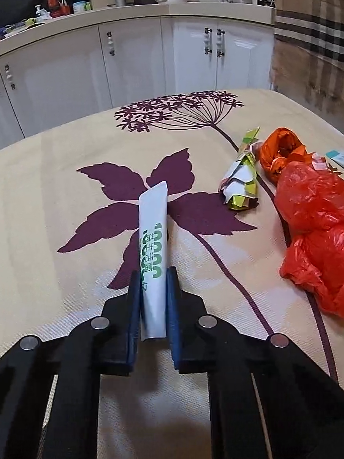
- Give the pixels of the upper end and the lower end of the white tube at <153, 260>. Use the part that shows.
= <153, 181> and <153, 339>
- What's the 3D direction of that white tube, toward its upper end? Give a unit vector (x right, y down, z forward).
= [-0.05, -0.82, 0.57]
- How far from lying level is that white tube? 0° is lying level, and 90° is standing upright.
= 1°
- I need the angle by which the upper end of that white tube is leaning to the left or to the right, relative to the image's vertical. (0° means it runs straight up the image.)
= 0°
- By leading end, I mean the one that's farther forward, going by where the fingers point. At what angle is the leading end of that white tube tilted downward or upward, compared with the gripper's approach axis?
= 38° up
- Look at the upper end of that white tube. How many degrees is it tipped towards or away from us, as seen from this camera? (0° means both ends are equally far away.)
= 31° away
